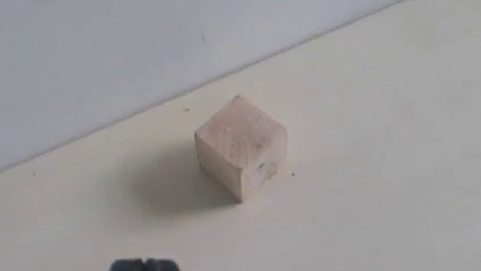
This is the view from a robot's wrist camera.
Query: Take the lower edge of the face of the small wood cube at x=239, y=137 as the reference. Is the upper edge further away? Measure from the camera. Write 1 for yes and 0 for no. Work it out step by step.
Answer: Normal (right, down, forward): [-0.03, -0.54, -0.84]
Result: 1
